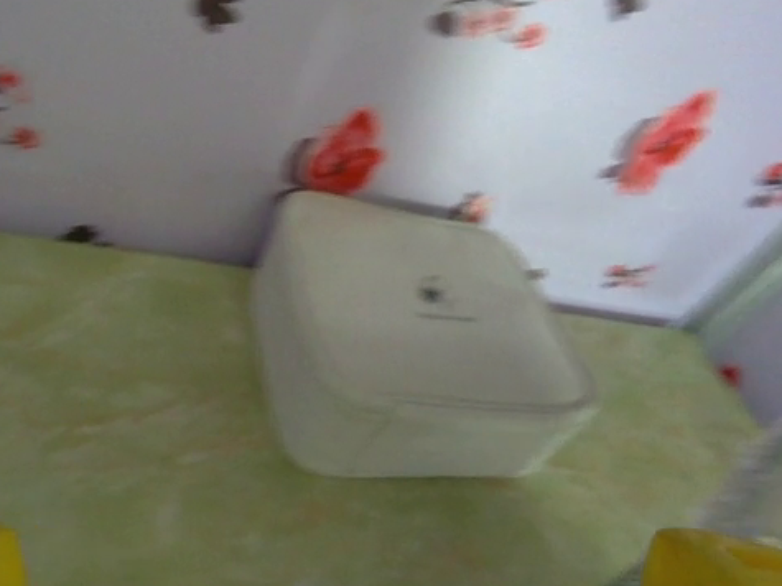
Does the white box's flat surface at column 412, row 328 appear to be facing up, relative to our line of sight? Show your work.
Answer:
Normal (right, down, forward): (0.43, -0.68, -0.59)
Result: Yes
